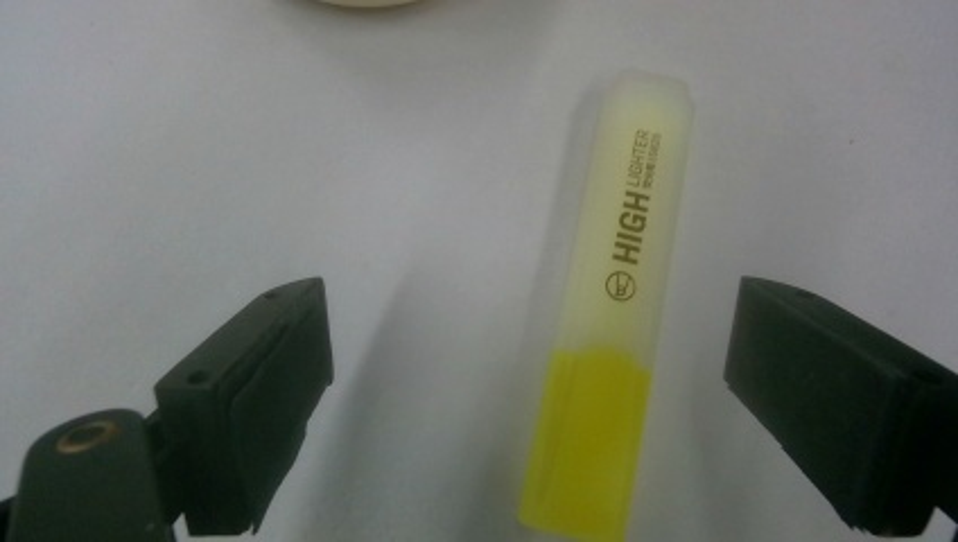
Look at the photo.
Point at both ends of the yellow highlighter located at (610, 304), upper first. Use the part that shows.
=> (649, 74) and (569, 538)
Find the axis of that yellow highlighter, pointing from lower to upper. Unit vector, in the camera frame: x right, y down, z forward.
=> (0.23, -0.94, 0.24)
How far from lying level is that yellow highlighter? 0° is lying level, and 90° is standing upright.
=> 1°
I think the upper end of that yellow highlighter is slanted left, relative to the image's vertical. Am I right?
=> no
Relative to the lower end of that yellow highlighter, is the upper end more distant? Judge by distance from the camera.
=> yes
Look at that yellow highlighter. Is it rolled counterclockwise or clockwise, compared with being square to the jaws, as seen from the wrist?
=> clockwise
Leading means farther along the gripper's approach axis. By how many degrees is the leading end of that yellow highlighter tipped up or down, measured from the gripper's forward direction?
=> up by 58°
